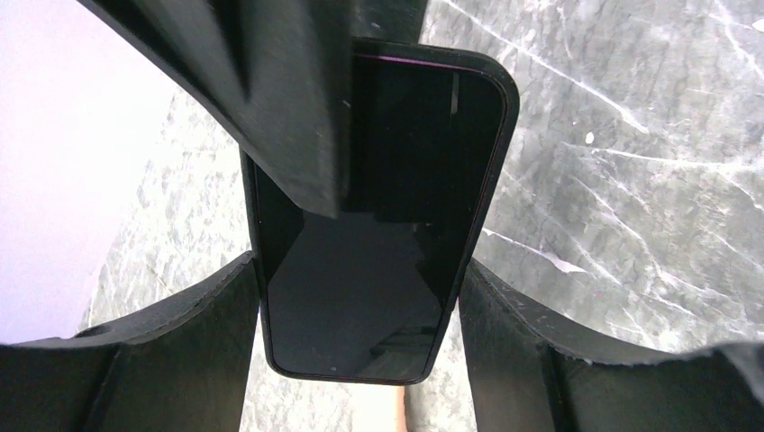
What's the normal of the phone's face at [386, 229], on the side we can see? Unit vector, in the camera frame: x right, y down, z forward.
(0.00, 0.56, -0.83)
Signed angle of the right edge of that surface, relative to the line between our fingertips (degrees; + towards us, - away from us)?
0
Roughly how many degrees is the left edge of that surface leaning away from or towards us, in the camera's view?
towards us by 1 degree
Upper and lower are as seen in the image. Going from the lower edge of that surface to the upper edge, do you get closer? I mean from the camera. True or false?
true
